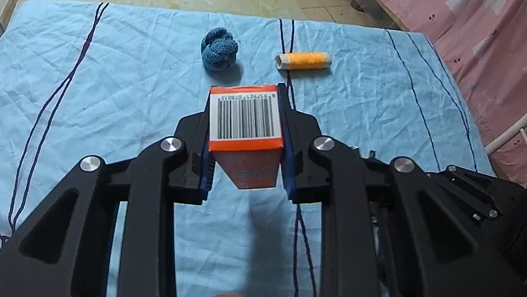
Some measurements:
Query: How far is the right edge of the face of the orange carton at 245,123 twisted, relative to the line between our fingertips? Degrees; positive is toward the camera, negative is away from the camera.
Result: 3
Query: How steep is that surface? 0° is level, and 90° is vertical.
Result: 14 degrees
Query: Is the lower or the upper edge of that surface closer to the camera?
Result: the lower edge
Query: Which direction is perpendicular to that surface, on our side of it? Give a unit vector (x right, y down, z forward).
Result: (0.02, -0.29, -0.96)
